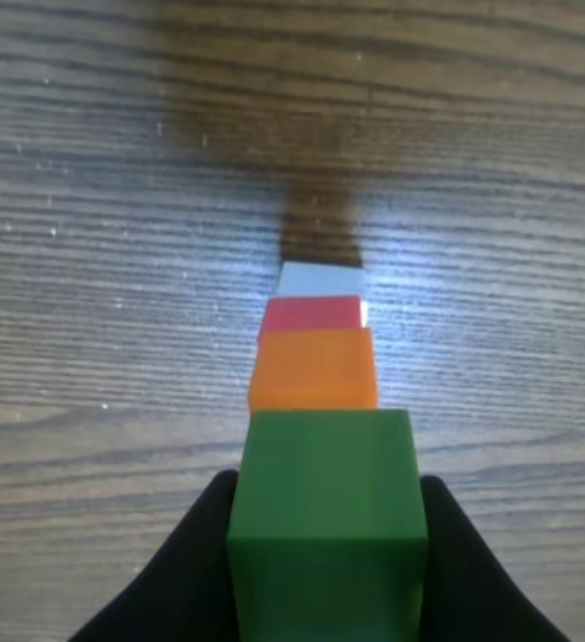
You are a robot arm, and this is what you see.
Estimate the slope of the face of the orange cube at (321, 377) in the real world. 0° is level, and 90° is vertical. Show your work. Normal (right, down, forward): x=-0.11, y=-0.77, z=-0.62
Up: x=-0.06, y=0.43, z=-0.90
Result: 77°.
